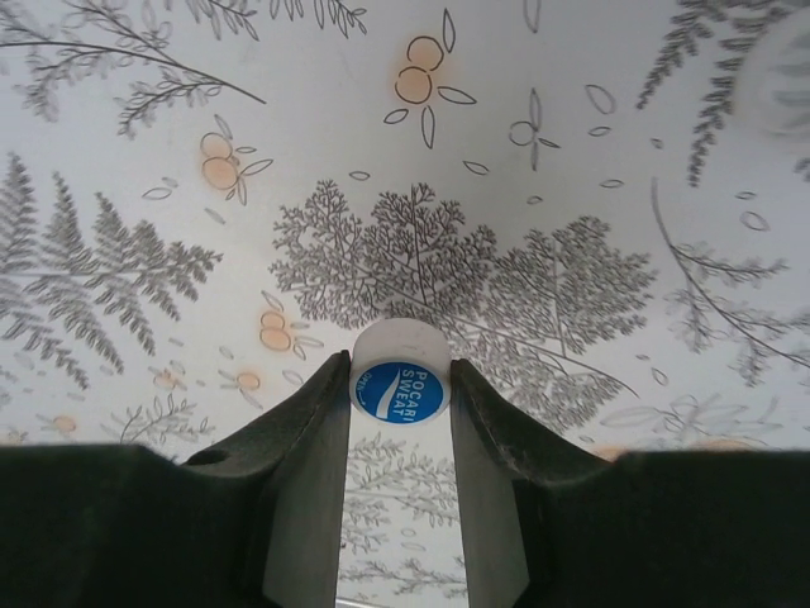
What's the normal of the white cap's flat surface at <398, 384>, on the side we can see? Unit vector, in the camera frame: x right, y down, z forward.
[-0.01, 0.54, -0.84]
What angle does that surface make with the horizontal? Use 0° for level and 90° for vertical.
3 deg
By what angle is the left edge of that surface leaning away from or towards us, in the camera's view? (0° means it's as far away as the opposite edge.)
2 deg away
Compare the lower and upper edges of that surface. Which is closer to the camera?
upper
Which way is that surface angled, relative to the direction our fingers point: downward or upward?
up
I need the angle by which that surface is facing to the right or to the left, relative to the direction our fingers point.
0 deg
